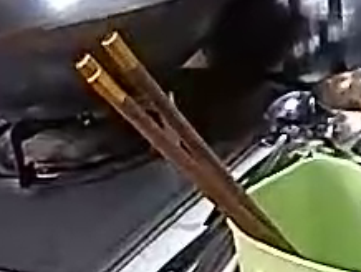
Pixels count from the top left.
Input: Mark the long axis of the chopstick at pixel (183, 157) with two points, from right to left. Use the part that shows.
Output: (291, 252) and (79, 58)
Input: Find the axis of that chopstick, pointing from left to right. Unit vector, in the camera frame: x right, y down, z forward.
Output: [0.66, 0.60, 0.45]
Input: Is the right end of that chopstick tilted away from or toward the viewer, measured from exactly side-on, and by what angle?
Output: away by 28 degrees
